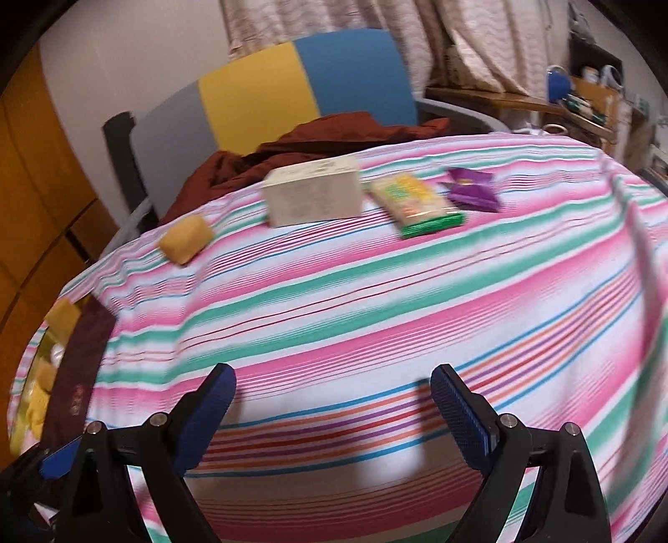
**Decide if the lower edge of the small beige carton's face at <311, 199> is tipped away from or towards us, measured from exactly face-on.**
away

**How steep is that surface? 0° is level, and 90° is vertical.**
87 degrees

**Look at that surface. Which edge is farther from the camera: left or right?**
left

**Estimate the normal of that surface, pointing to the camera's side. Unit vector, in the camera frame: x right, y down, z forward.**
[-0.13, 0.66, -0.74]

